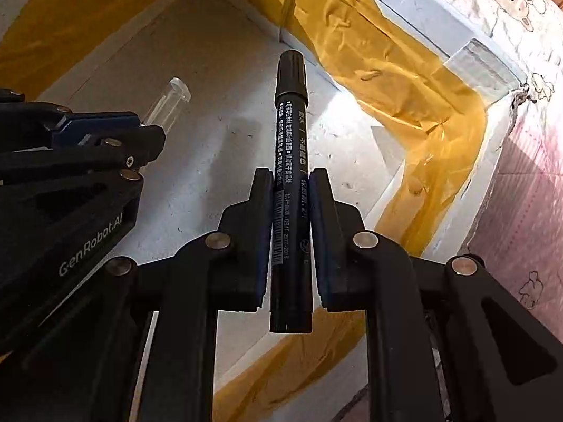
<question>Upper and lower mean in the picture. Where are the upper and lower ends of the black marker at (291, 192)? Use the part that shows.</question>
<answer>(291, 50) and (291, 332)</answer>
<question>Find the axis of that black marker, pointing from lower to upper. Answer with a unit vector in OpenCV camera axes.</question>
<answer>x=0.02, y=-0.92, z=0.39</answer>
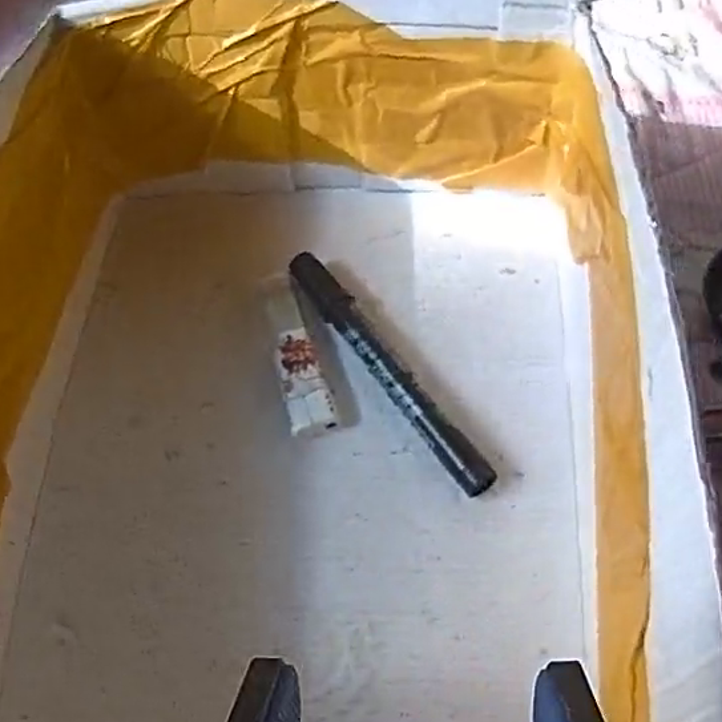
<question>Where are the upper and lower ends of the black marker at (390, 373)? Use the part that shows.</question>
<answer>(293, 256) and (485, 490)</answer>
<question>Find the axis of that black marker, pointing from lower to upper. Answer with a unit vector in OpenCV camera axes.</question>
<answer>x=-0.55, y=-0.68, z=0.49</answer>
